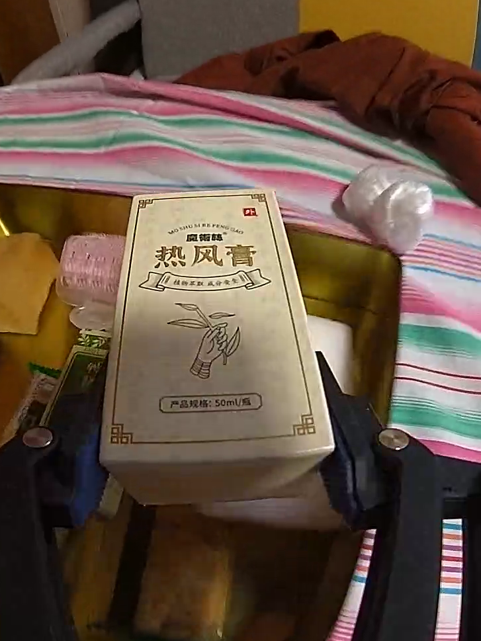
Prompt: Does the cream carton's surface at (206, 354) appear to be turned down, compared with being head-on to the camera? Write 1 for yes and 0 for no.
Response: 0

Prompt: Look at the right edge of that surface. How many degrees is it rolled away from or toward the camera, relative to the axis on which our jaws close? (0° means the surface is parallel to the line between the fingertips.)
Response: 4° toward

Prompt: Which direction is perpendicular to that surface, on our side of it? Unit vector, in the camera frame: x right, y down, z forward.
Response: x=-0.02, y=-0.59, z=-0.81

